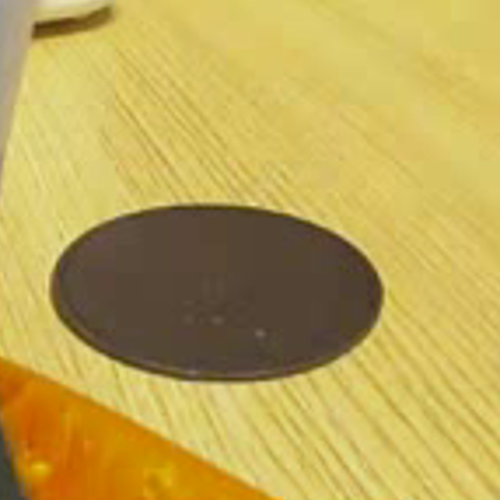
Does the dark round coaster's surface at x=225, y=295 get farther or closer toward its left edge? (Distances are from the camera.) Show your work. Normal (right, down, forward): x=0.11, y=-0.81, z=-0.57
Result: Closer
